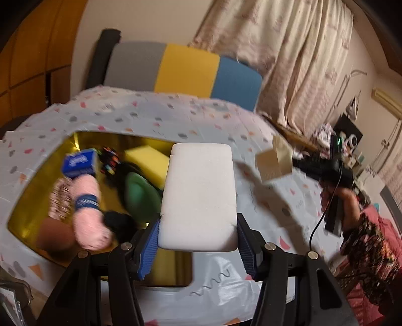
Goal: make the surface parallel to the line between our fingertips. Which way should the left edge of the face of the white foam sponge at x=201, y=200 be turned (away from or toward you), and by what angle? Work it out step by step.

Normal (right, down, forward): [0.00, -0.60, -0.80]
Line between the fingertips: [1.00, 0.01, 0.04]
Result: turn it 2 degrees toward me

